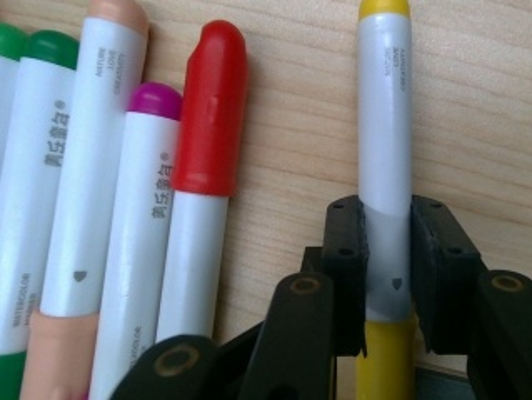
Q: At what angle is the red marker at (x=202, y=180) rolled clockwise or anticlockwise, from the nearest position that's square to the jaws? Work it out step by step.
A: Ends: upper (x=225, y=21); lower (x=180, y=340)
Axis, lower to upper (right, down, forward): x=0.15, y=-0.98, z=-0.09
Fingers: x=0.22, y=-0.31, z=0.93
Result: Clockwise by 9°.
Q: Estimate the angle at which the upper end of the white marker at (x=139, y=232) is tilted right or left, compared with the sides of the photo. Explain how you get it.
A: Ends: upper (x=158, y=84); lower (x=118, y=396)
Result: Right by 7°.
